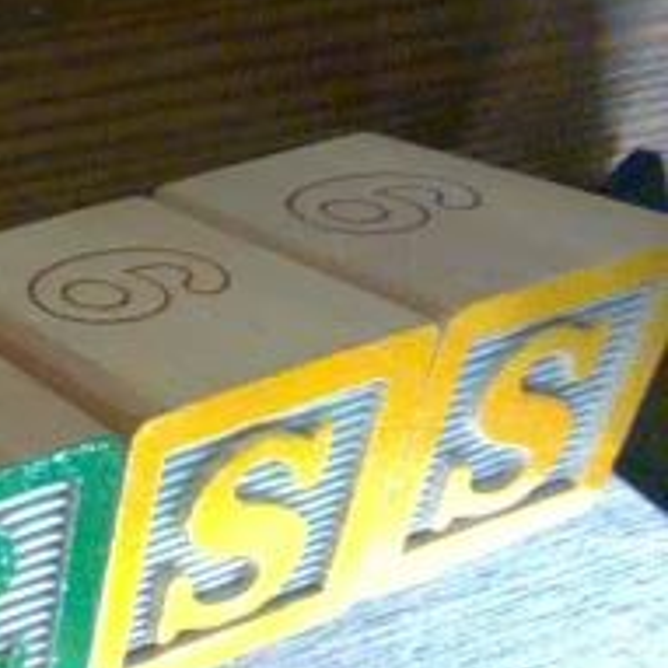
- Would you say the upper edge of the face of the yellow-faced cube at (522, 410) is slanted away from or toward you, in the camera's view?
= Toward
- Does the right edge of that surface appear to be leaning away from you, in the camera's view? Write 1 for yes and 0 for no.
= 1
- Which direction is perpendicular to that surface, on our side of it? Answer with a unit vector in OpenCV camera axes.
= [0.77, 0.38, -0.51]
